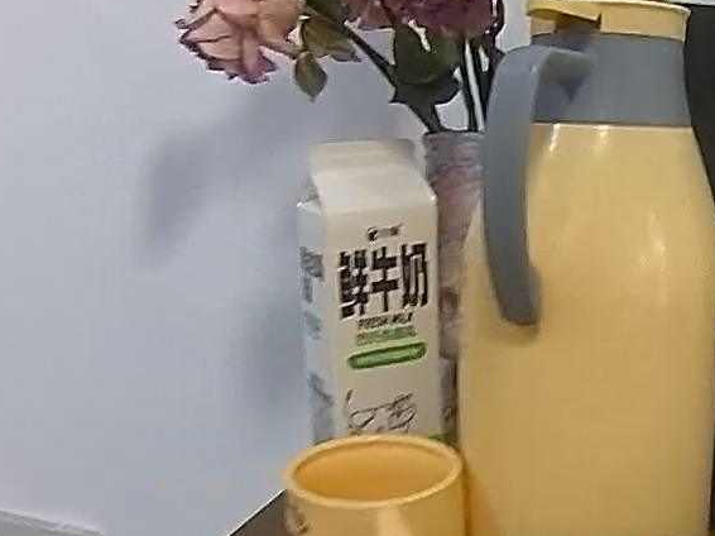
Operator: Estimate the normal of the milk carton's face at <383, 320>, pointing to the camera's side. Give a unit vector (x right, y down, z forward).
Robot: x=0.27, y=0.14, z=-0.95
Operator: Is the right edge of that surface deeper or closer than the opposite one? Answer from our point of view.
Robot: deeper
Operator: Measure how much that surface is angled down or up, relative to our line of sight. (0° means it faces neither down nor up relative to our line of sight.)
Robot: down by 11 deg
